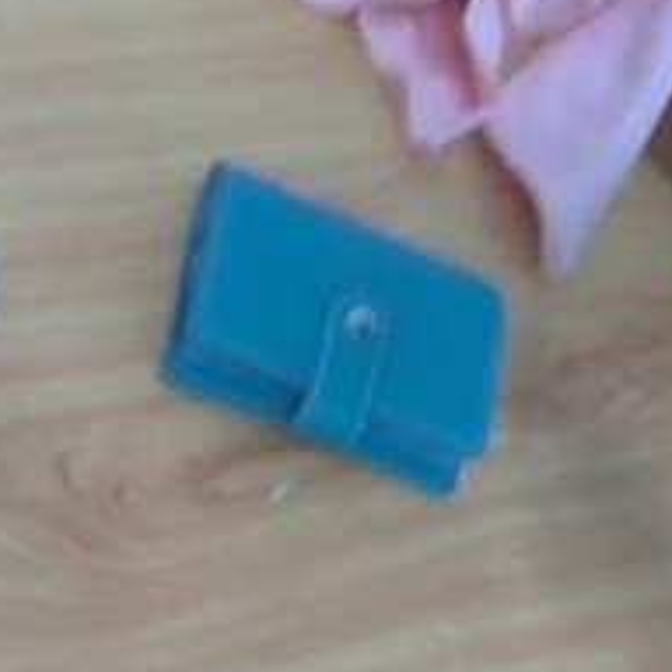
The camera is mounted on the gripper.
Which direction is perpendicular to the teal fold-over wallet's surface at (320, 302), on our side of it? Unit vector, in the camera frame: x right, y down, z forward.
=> (0.50, -0.49, -0.71)
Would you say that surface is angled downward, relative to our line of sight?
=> Nope.
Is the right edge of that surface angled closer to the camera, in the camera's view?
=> Nope.
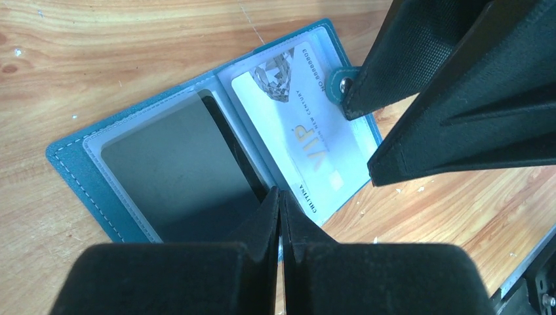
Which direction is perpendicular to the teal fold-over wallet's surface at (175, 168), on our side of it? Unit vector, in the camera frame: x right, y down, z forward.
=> (0.45, -0.03, -0.89)
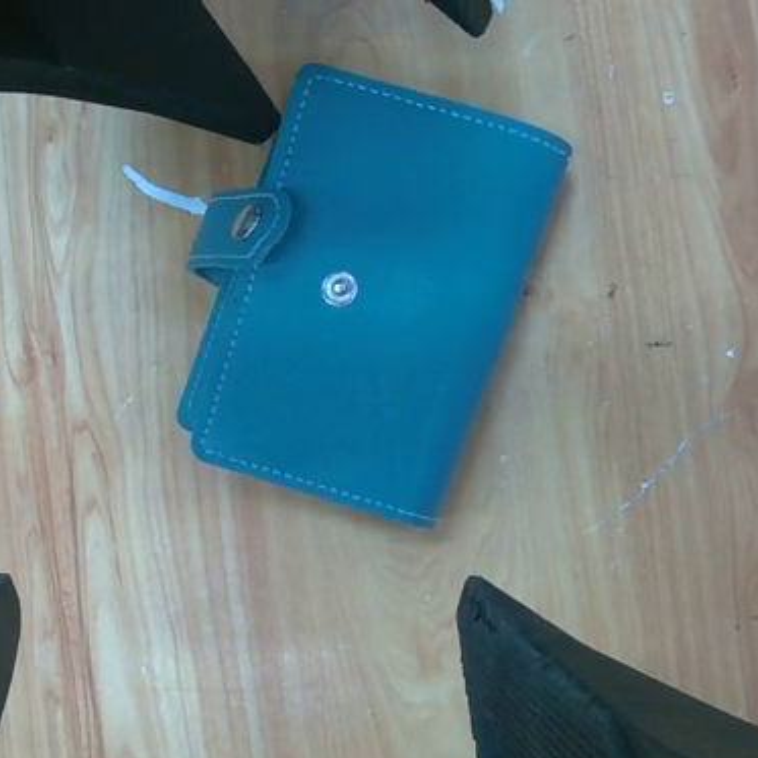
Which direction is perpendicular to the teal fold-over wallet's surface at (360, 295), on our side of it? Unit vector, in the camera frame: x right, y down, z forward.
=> (0.07, -0.08, -0.99)
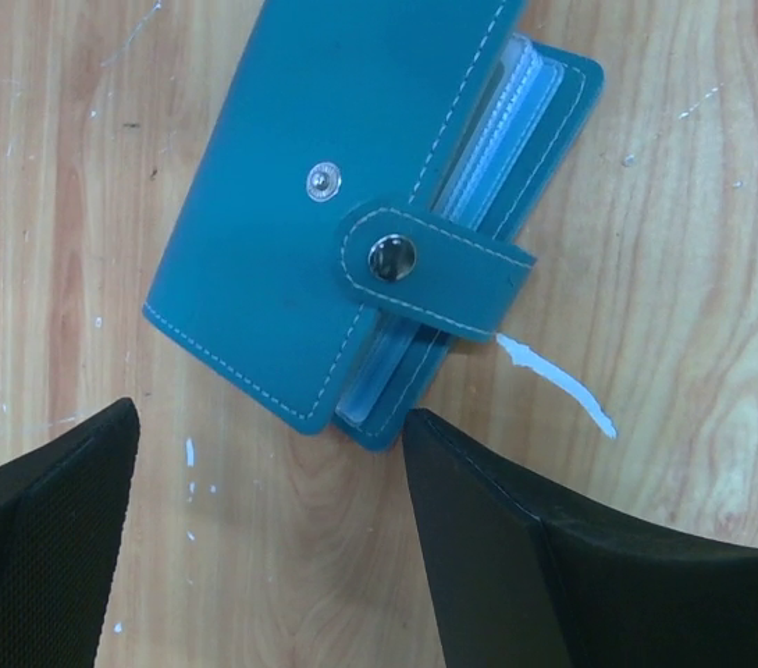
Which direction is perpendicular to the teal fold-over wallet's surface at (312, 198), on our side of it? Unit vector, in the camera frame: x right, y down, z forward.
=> (-0.43, -0.03, -0.90)
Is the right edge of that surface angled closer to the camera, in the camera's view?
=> Yep.
